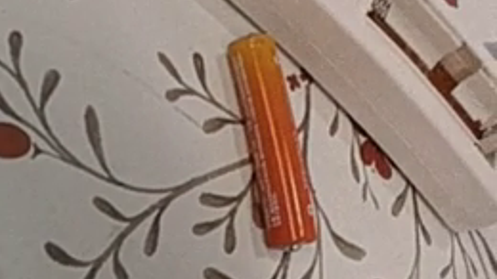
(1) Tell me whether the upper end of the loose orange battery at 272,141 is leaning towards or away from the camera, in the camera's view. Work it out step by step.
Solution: Ends: upper 245,36; lower 293,248
Axis, lower to upper (right, down, forward): (-0.21, -0.95, 0.24)
Result: Away from the camera
